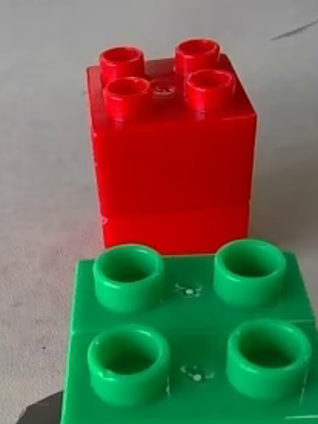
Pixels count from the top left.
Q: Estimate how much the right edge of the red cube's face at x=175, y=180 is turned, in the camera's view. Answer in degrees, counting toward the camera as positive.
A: -7
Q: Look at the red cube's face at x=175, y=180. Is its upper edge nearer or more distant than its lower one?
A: nearer
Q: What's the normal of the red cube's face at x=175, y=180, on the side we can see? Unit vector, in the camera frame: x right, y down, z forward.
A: (0.09, 0.60, -0.79)
